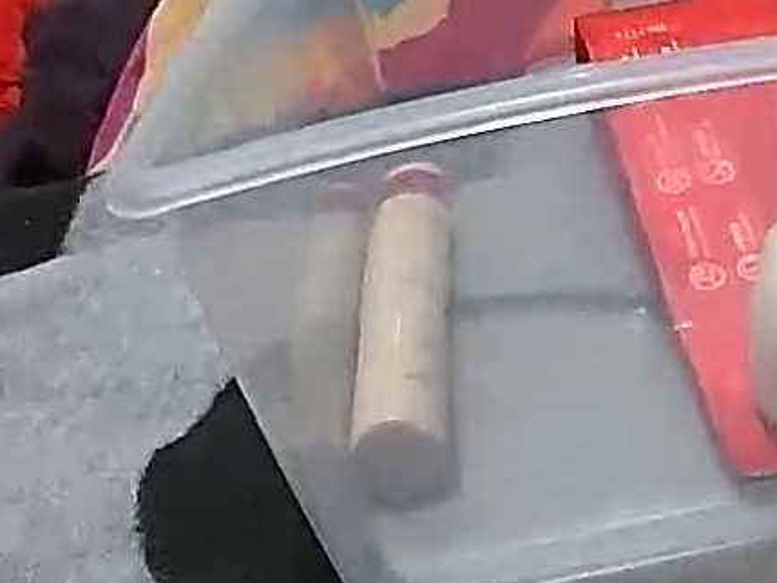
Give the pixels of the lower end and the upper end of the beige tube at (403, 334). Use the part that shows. (398, 504) and (416, 165)
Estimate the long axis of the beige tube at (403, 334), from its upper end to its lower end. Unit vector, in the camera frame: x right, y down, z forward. x=-0.03, y=0.80, z=0.60
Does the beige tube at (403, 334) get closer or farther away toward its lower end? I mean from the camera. farther away
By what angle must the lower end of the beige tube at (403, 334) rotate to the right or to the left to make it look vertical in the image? turn it 3° to the right
